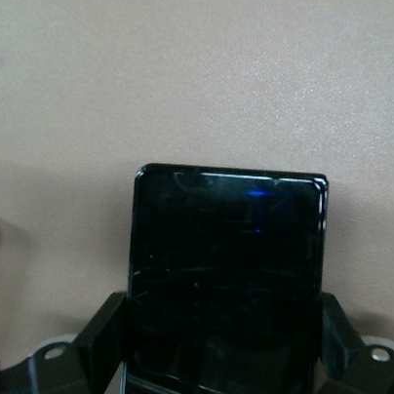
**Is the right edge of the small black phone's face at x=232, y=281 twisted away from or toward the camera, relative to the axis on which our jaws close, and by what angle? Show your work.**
Normal (right, down, forward): [-0.22, 0.07, -0.97]
Line between the fingertips: [0.99, -0.01, -0.14]
Result: Toward the camera by 5 deg

